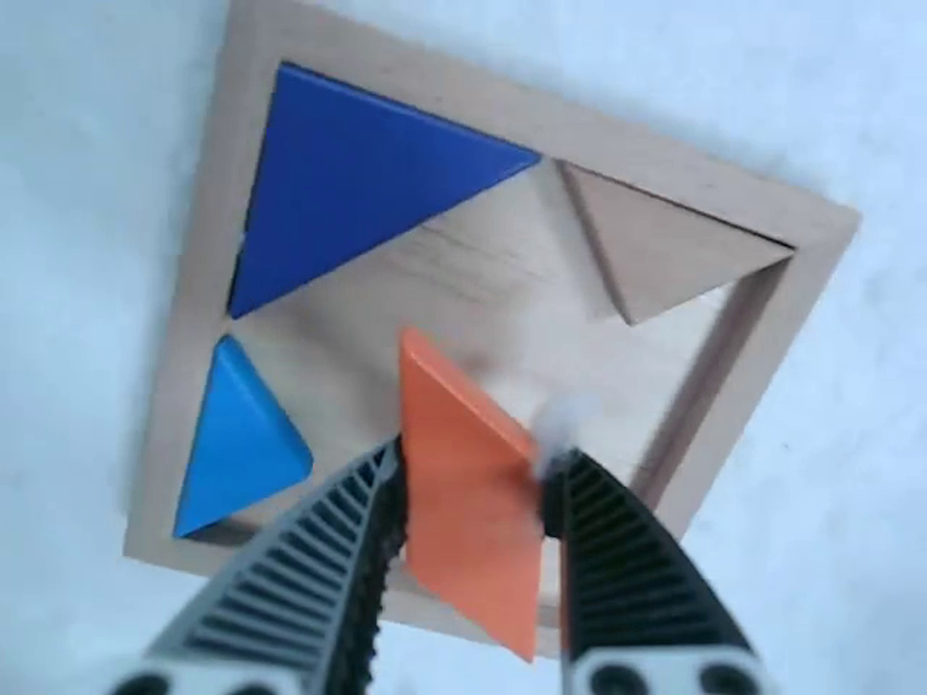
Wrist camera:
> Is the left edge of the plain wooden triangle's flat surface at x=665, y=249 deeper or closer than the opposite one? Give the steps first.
Normal (right, down, forward): [0.10, 0.32, -0.94]
Result: Closer.
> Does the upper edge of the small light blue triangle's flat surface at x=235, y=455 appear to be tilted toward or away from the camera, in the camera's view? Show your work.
Normal (right, down, forward): [0.02, 0.30, -0.95]
Result: Toward.
